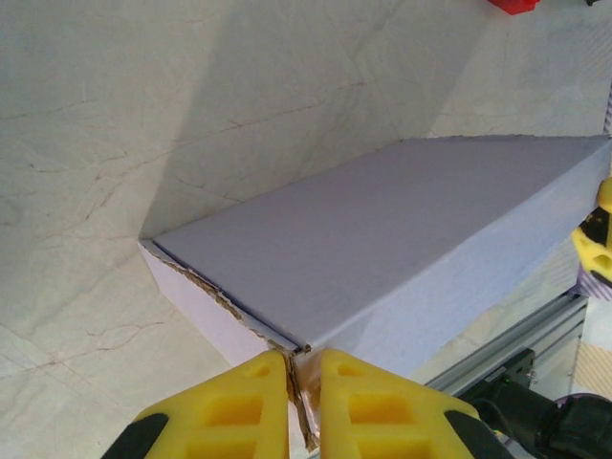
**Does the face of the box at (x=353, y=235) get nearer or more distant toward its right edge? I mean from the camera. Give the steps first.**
Normal (right, down, forward): (-0.19, -0.91, -0.38)
Result: nearer

